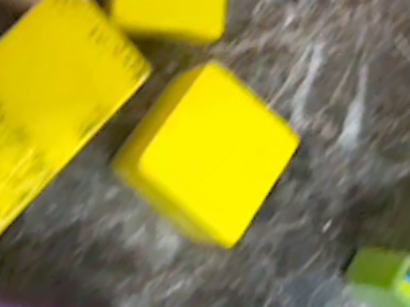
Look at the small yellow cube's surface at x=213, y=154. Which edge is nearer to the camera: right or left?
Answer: the left edge
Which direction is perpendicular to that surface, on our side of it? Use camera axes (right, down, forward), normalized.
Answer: x=0.31, y=-0.02, z=-0.95
